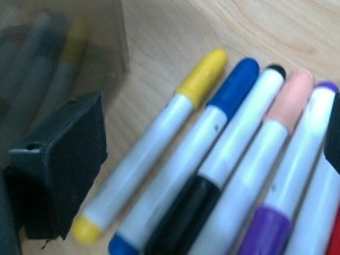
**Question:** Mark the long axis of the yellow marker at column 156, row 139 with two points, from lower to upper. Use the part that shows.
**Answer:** column 78, row 241 and column 223, row 51

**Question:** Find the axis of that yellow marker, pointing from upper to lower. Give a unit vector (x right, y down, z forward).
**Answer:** [-0.57, 0.75, -0.33]

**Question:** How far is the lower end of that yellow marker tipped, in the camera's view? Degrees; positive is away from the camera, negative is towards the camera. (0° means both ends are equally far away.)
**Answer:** -18

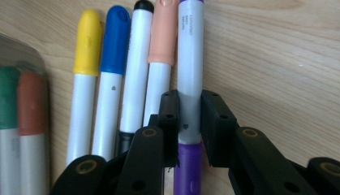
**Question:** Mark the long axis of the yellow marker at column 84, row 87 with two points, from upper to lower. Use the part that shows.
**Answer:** column 92, row 10 and column 75, row 163

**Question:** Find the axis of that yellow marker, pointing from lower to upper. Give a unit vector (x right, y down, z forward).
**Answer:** [0.13, -0.99, -0.04]

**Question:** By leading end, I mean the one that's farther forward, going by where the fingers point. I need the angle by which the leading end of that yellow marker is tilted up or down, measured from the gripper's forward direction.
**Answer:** 74° up

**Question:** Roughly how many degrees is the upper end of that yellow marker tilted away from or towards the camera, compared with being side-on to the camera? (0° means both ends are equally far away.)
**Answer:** 3° towards

